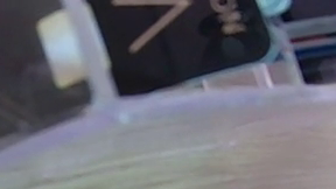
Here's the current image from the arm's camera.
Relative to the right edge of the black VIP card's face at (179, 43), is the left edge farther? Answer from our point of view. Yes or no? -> yes
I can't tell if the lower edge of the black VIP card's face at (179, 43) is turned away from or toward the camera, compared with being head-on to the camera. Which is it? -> toward
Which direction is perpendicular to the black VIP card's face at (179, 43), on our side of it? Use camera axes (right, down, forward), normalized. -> [-0.37, -0.07, -0.93]
